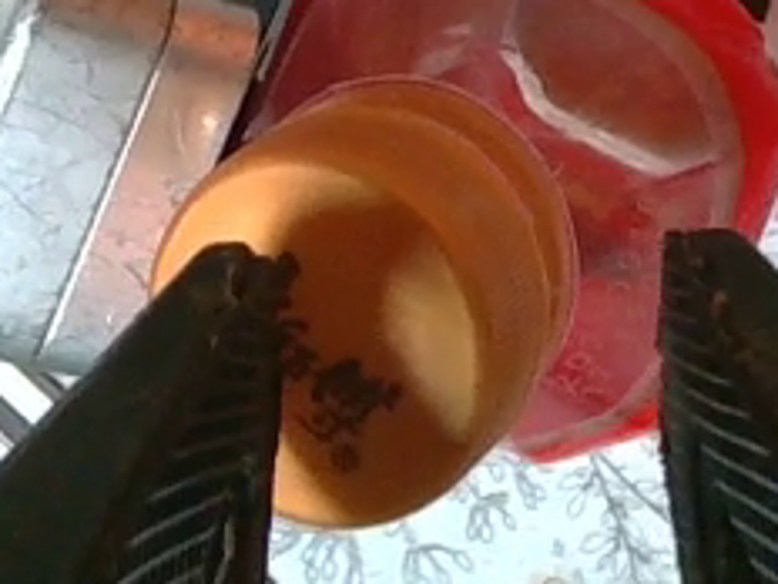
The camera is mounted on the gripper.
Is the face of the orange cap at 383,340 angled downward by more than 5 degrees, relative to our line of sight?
Yes.

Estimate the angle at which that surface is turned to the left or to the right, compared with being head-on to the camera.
26 degrees left.

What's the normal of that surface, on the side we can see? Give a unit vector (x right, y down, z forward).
(-0.43, 0.18, -0.89)

